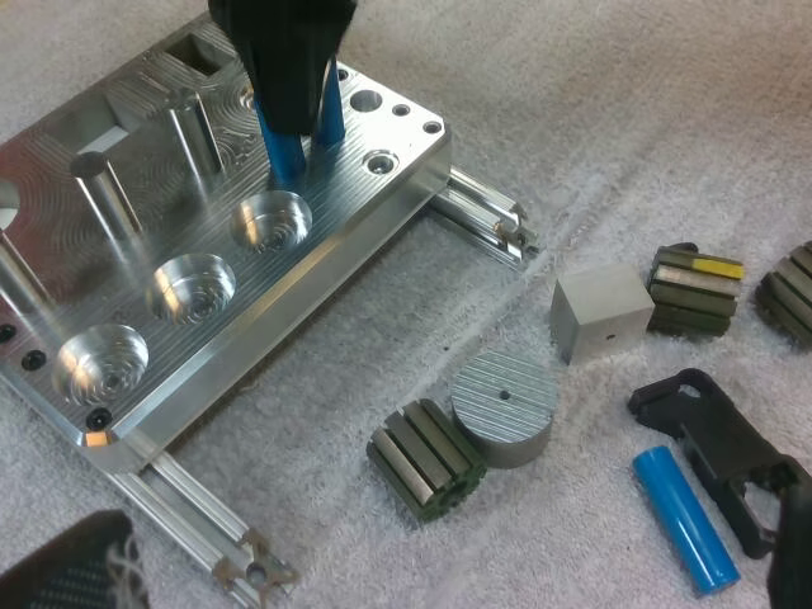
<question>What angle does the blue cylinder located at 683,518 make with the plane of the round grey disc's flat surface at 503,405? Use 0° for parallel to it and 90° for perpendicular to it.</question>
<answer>2 degrees</answer>
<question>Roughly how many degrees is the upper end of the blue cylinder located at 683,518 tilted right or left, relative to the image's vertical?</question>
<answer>28 degrees left</answer>
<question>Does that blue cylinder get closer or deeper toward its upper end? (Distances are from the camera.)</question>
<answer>deeper</answer>
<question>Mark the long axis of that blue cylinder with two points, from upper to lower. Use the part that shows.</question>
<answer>646,450 and 722,589</answer>
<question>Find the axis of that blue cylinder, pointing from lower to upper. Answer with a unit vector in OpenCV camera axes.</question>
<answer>[-0.32, -0.79, 0.53]</answer>
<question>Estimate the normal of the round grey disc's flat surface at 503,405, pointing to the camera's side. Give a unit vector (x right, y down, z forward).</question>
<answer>[-0.01, -0.59, -0.81]</answer>
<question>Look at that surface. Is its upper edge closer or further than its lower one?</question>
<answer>further</answer>
